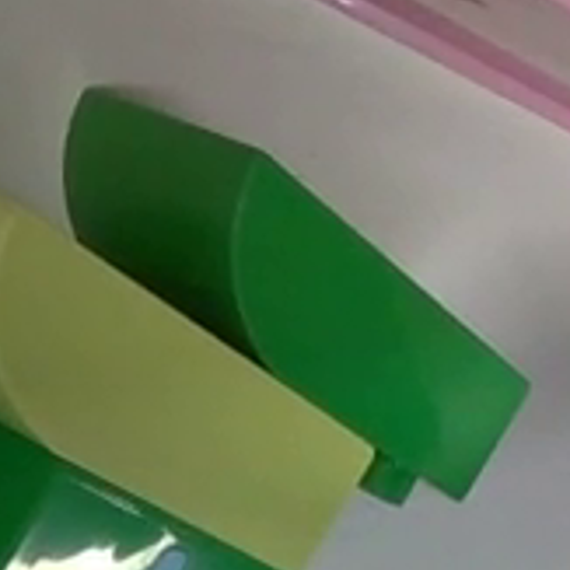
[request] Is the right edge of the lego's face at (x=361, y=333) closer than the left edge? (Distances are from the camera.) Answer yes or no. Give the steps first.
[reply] Normal (right, down, forward): (0.55, 0.20, -0.81)
Result: no
